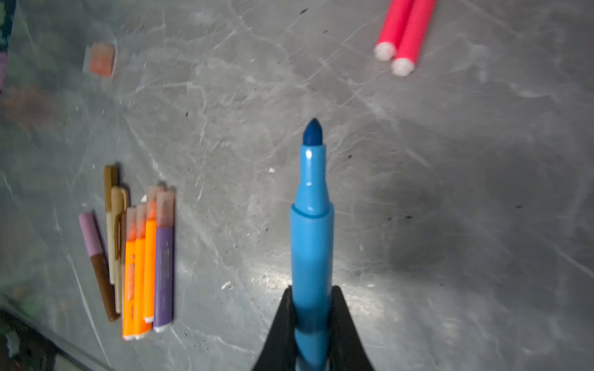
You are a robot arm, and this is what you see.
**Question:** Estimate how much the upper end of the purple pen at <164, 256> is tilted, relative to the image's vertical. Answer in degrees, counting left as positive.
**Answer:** -1

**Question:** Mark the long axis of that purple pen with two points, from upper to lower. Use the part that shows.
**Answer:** <165, 191> and <163, 331>

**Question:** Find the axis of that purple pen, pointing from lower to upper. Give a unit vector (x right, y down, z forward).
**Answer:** x=-0.06, y=-0.99, z=0.10

